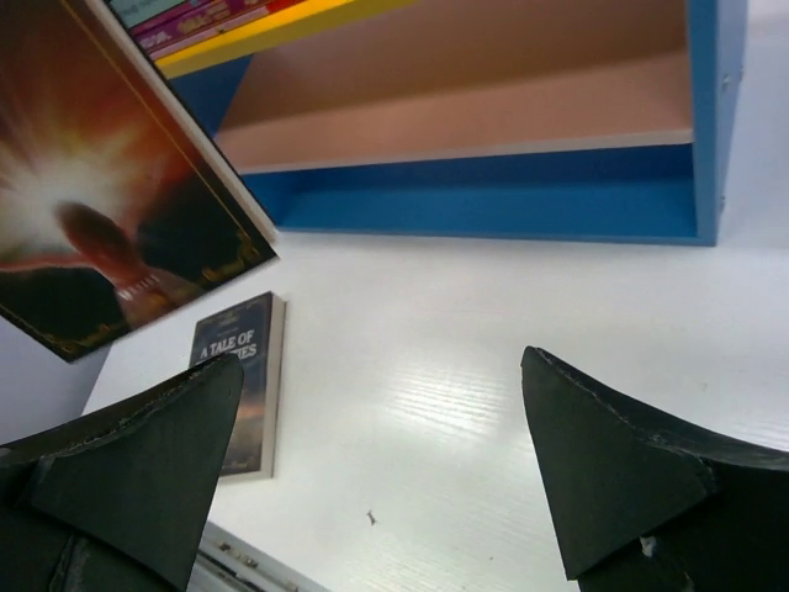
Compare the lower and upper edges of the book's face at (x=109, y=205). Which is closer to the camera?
the upper edge
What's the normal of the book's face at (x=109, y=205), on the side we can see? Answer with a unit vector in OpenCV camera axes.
[0.14, 0.60, -0.79]
